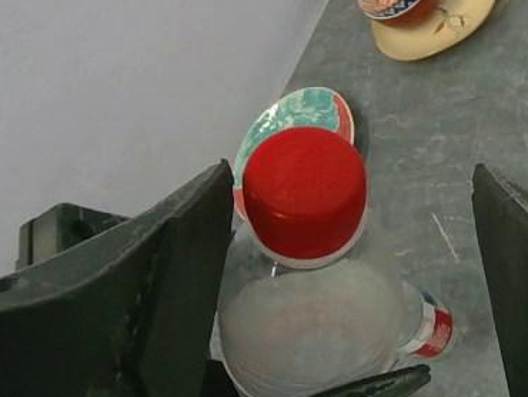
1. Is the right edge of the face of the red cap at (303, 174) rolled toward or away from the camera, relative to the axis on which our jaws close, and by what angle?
Away by 2 degrees.
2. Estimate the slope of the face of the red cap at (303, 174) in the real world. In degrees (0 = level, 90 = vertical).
35 degrees.
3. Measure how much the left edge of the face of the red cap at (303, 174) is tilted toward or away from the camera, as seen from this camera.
Away by 3 degrees.
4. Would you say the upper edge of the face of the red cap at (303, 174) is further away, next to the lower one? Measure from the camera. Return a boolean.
True
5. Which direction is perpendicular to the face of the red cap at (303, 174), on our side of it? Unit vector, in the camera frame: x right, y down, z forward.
x=-0.11, y=-0.43, z=-0.89
